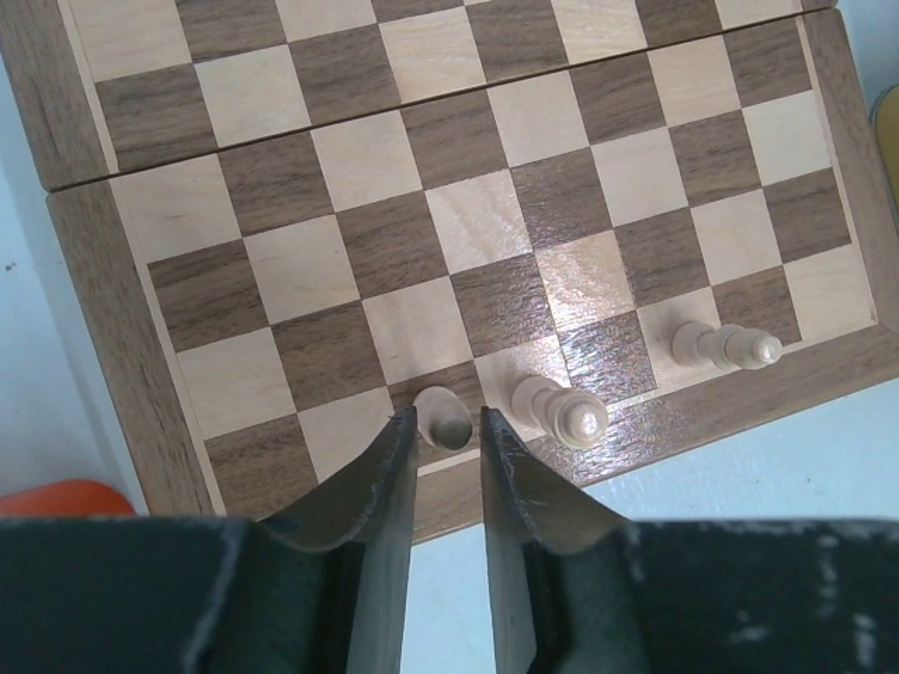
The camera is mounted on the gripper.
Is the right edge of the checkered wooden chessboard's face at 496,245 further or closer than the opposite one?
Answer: Further.
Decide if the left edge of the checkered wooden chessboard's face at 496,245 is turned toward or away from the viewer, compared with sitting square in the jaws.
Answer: Toward the viewer.
